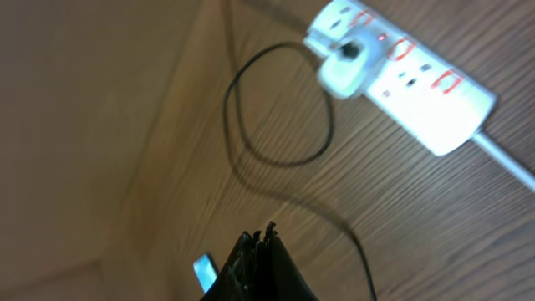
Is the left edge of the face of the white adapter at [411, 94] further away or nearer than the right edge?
Further away
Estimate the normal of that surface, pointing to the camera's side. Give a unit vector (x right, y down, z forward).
[-0.66, 0.15, -0.73]
